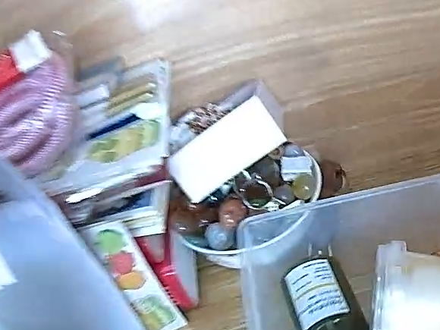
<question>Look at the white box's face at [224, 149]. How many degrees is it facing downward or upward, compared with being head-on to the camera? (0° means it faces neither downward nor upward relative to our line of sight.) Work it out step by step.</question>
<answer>Normal (right, down, forward): (-0.08, 0.36, -0.93)
Result: Down by 19 degrees.</answer>
